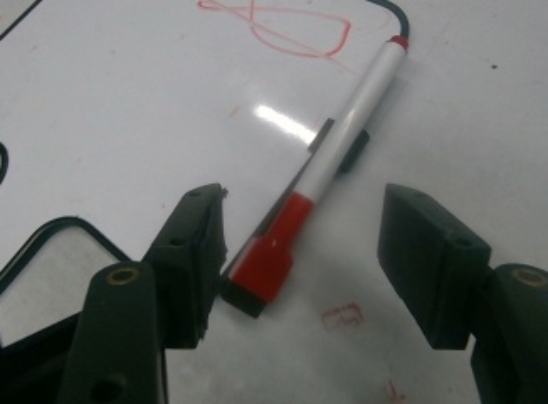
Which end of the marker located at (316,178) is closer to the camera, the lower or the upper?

Lower

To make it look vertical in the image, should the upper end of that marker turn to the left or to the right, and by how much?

Turn it left by 32 degrees

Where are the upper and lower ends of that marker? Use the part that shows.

(403,37) and (236,306)

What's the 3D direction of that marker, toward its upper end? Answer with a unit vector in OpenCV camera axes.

x=0.53, y=-0.83, z=0.21

